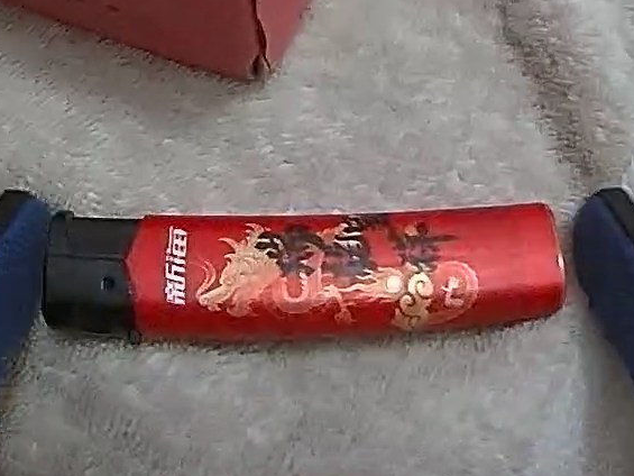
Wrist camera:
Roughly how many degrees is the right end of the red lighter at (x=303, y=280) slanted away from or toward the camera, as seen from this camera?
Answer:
1 degree away
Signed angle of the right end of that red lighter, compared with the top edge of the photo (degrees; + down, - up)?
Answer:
-2
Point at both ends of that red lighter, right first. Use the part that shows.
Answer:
(x=562, y=257) and (x=43, y=276)
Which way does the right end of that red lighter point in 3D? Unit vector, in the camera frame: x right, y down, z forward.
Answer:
x=1.00, y=-0.04, z=0.03
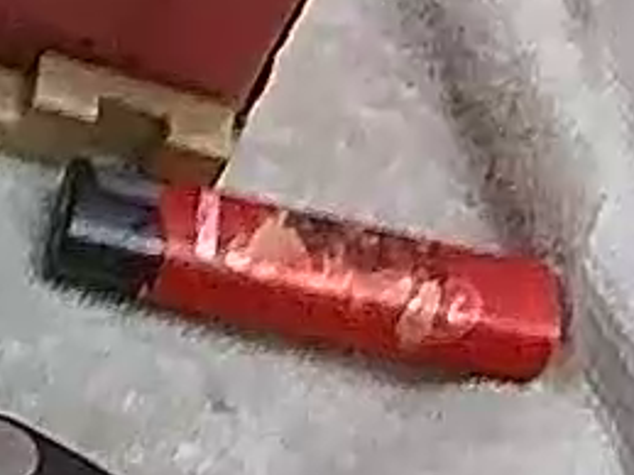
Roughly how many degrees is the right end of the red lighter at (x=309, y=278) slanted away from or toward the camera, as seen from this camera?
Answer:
17 degrees away
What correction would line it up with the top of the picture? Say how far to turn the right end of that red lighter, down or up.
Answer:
turn it 13 degrees up
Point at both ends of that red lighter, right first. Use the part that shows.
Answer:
(x=564, y=335) and (x=51, y=214)
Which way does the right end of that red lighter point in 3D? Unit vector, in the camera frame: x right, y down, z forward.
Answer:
x=0.93, y=0.24, z=0.27
